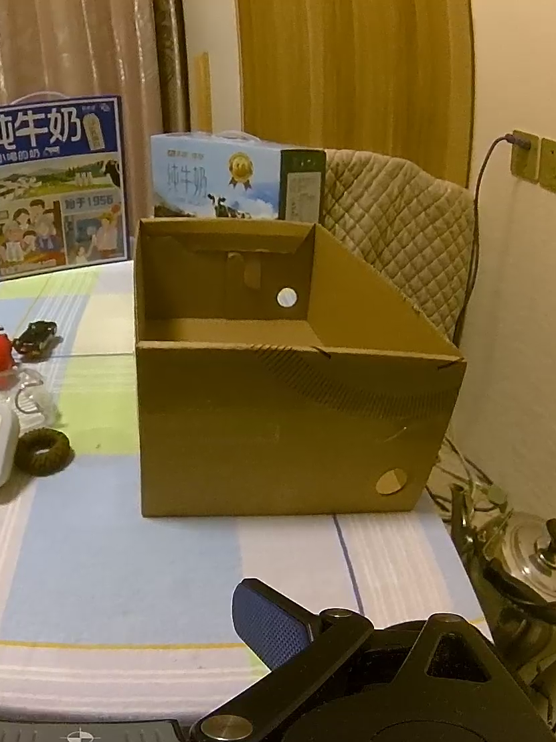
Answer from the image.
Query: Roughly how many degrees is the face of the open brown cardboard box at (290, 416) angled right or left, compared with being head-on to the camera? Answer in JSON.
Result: {"direction": "right", "degrees": 16}
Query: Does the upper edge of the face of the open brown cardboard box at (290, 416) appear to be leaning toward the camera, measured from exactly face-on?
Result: Yep
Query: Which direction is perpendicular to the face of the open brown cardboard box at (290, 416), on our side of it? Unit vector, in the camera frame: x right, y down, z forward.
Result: x=0.21, y=0.49, z=-0.85
